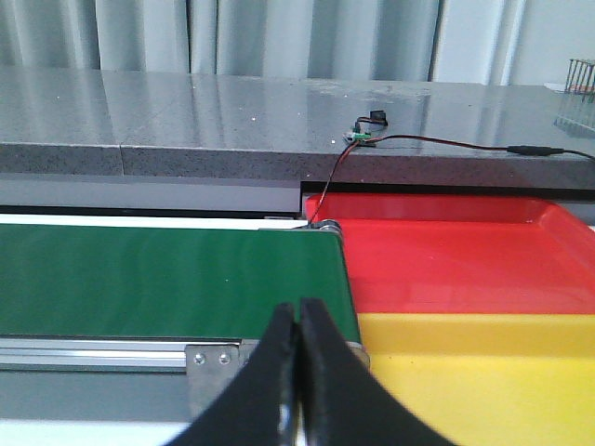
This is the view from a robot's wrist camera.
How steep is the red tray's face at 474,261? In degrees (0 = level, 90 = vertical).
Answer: 1°
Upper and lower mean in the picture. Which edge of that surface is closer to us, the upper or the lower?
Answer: lower
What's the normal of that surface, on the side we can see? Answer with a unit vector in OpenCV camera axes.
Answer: (0.04, -0.89, -0.45)
